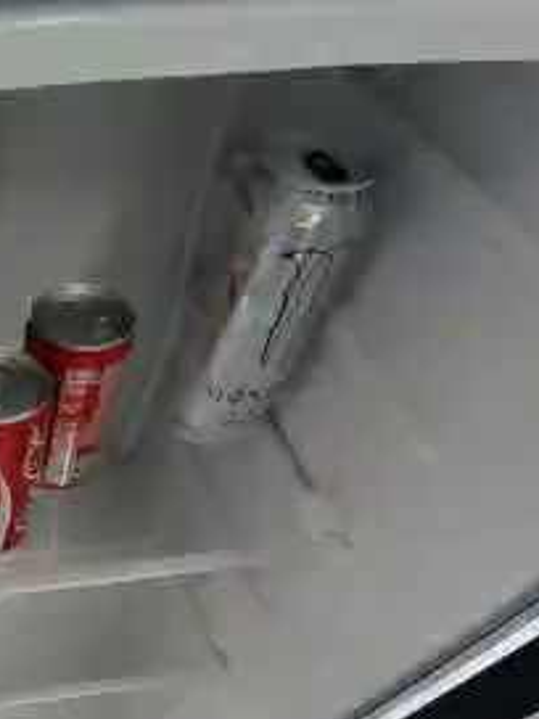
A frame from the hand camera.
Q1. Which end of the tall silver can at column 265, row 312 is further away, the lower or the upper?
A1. the lower end

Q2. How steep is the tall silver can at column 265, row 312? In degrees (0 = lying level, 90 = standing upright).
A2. 87 degrees

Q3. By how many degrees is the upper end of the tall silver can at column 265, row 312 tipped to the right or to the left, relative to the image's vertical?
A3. to the right by 24 degrees

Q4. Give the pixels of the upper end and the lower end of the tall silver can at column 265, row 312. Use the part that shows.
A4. column 336, row 153 and column 205, row 442

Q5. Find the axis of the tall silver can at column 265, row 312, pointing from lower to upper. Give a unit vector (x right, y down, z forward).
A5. [0.32, -0.80, -0.51]

